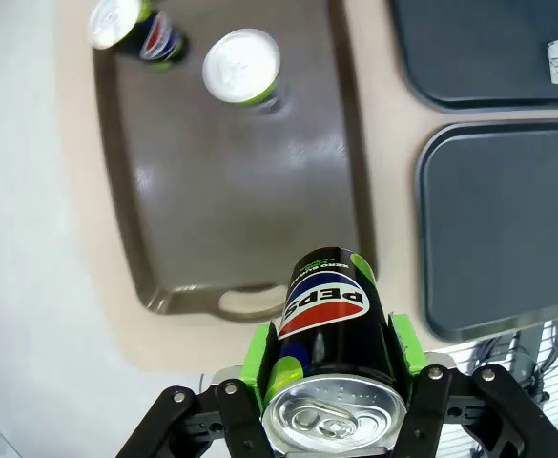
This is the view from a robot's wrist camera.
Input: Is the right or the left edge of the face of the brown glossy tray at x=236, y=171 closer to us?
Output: Right.
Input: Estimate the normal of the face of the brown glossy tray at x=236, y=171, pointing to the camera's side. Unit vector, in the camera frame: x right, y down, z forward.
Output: (-0.12, 0.26, -0.96)
